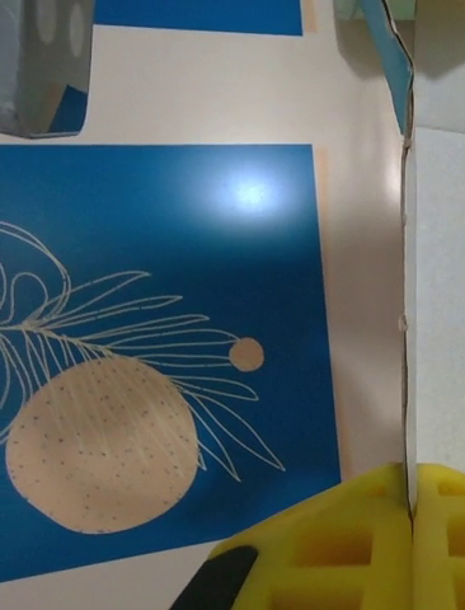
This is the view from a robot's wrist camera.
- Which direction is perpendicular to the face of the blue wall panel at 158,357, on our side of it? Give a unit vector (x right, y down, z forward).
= (-0.09, -0.05, -0.99)
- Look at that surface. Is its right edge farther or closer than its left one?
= Closer
